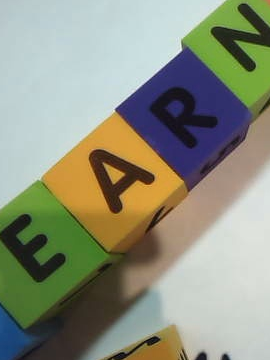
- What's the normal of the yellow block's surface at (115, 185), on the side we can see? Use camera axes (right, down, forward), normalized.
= (-0.13, -0.17, -0.98)
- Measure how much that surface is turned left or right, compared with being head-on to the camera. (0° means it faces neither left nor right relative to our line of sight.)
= 10° left
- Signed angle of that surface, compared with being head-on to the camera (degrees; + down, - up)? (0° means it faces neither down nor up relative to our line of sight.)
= -9
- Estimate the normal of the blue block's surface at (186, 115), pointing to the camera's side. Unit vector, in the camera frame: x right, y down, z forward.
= (-0.13, -0.17, -0.98)
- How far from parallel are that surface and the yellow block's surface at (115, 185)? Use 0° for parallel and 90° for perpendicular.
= 0°
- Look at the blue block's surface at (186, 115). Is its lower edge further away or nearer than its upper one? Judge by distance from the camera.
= nearer
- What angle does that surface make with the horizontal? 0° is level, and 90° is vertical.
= 1°
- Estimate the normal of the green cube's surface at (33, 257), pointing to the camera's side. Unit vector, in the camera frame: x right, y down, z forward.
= (-0.11, -0.16, -0.98)
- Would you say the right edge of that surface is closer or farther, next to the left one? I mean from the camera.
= closer
